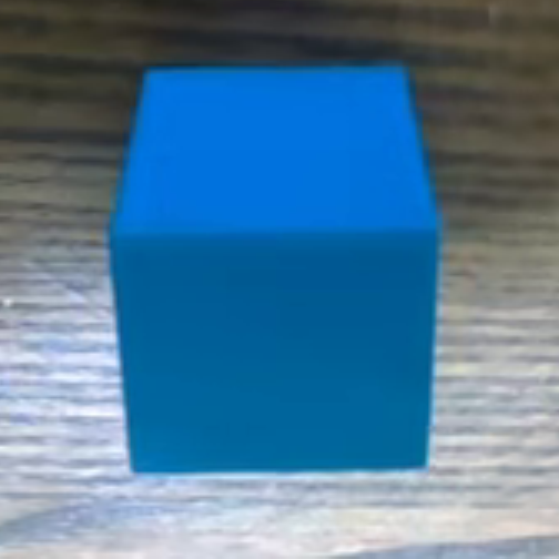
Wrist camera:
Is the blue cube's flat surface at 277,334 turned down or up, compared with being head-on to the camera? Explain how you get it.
Normal (right, down, forward): (0.01, 0.60, -0.80)
Result: down
